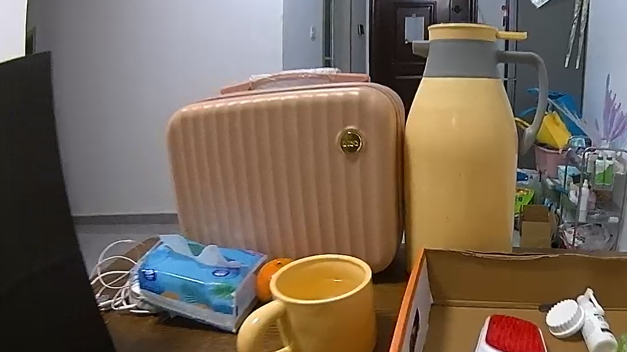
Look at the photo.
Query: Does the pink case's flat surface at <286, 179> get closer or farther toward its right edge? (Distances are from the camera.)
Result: Closer.
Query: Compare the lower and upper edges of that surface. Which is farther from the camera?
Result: The lower edge.
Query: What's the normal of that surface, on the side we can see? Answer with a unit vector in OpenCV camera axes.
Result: (-0.29, 0.23, -0.93)
